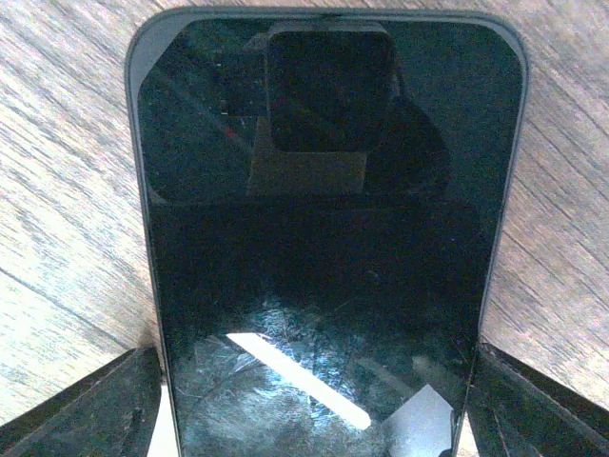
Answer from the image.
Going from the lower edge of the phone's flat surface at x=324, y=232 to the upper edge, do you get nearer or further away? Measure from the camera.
Nearer.

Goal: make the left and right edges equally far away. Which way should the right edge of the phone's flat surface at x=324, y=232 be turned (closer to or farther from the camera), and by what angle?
Turn it 5 degrees closer to the camera.

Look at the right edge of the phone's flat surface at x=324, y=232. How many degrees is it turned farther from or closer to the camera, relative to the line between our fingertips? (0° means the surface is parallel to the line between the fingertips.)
2 degrees farther from the camera.

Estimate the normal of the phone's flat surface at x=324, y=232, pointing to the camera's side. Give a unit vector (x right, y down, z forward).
[0.03, 0.31, -0.95]

